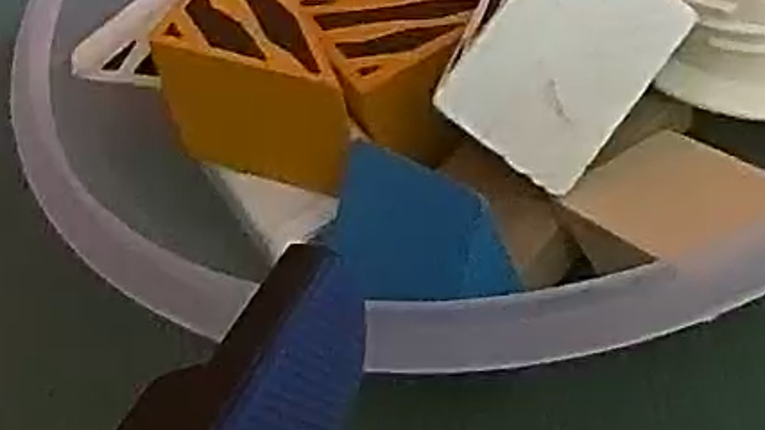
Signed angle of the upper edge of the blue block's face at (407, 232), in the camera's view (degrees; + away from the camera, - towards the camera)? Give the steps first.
Normal (right, down, forward): [-0.44, -0.22, -0.87]
Result: 13
